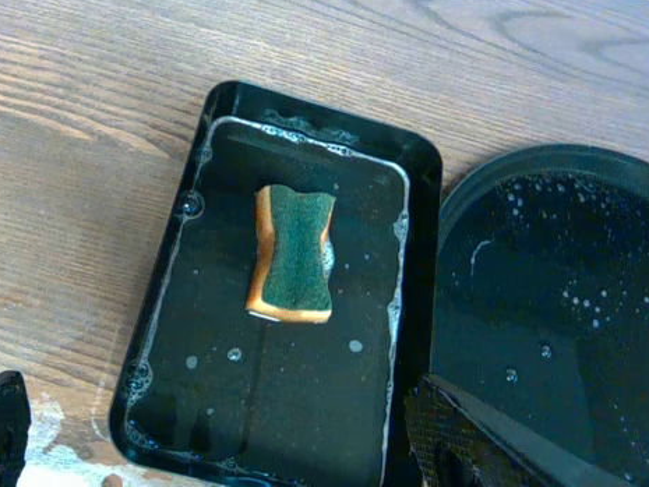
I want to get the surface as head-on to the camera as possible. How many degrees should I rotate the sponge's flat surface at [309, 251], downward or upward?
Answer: Turn it 20 deg downward
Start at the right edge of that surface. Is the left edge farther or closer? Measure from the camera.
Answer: Closer
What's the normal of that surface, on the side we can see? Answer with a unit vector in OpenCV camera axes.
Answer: x=0.32, y=-0.34, z=-0.89
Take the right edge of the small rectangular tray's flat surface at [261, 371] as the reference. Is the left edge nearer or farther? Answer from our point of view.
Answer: Nearer
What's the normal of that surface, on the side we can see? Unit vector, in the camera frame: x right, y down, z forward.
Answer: x=0.35, y=-0.33, z=-0.88
